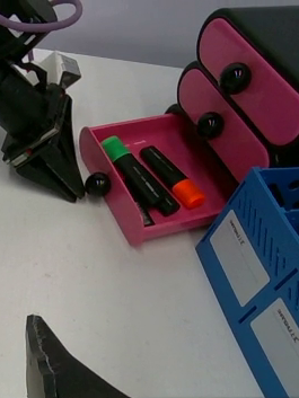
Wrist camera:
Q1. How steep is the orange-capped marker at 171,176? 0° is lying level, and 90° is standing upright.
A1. 2°

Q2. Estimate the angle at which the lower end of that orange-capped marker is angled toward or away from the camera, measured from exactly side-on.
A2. 22° toward

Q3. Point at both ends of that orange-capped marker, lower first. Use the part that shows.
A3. 200,205 and 143,148

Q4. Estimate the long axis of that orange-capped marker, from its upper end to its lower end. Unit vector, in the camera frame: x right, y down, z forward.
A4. x=0.62, y=0.69, z=-0.37

